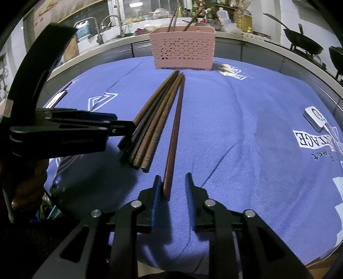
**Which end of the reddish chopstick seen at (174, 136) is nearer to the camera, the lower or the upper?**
the lower end

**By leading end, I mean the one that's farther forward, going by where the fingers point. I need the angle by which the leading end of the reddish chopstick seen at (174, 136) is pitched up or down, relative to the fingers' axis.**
up by 39 degrees

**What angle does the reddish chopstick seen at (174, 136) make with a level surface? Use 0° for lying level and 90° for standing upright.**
0 degrees

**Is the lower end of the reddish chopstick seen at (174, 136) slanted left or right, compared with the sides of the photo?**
left

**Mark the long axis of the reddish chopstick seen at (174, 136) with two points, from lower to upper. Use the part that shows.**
(165, 199) and (183, 74)

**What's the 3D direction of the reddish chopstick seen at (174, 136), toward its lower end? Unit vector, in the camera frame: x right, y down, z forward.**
[-0.13, 0.77, -0.62]

